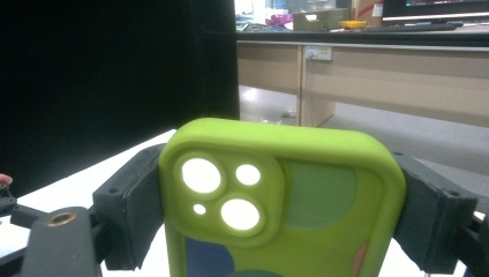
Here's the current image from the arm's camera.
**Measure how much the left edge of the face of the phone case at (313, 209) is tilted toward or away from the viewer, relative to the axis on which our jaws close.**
7 degrees away

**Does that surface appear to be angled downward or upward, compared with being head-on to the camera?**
Down

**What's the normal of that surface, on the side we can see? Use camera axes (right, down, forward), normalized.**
(-0.12, 0.29, -0.95)

